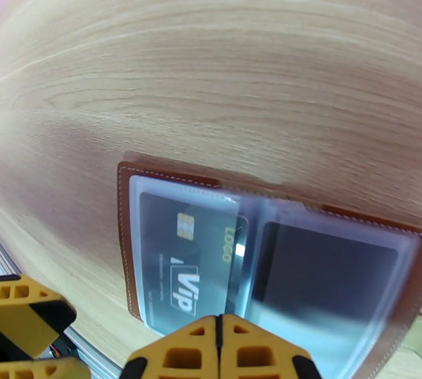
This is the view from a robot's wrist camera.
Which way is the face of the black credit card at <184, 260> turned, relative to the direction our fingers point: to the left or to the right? to the left
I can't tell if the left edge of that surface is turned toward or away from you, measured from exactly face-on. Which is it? away from me
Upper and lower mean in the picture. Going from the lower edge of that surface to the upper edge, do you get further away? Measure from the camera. no
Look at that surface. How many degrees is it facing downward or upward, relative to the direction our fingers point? 15° upward
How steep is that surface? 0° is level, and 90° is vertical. 2°
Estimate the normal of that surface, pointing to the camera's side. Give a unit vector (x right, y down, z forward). [-0.48, 0.17, -0.86]
